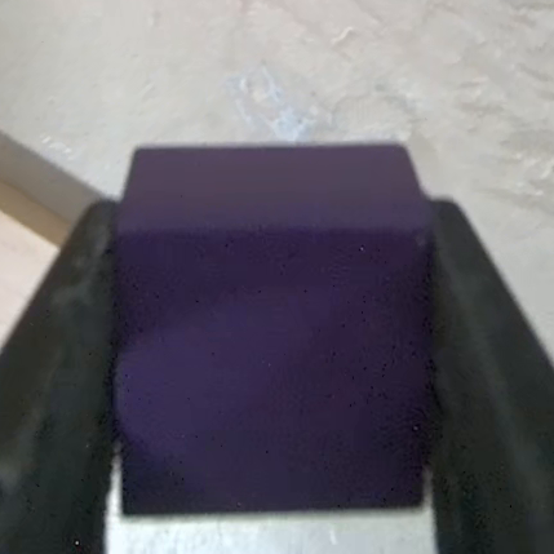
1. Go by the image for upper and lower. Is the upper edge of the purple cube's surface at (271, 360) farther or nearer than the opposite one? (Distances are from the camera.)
Nearer
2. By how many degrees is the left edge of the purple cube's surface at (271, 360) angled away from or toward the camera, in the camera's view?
1° toward
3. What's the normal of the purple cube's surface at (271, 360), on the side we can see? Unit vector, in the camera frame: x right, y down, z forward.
[0.02, 0.50, -0.86]
